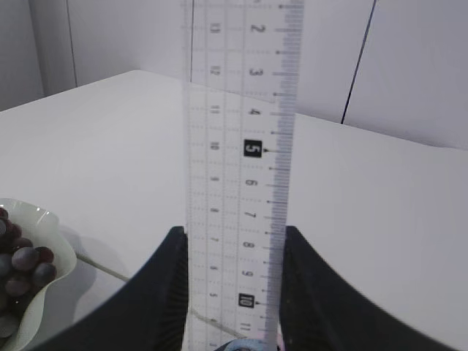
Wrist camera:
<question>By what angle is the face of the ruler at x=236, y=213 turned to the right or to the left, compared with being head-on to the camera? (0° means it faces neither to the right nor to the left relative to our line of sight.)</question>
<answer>To the left by 10°.</answer>
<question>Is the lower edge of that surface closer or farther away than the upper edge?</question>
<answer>Farther away.</answer>
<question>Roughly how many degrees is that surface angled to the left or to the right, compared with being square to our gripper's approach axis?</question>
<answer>To the left by 11°.</answer>
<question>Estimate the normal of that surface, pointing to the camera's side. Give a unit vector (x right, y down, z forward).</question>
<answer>[-0.17, 0.32, -0.93]</answer>
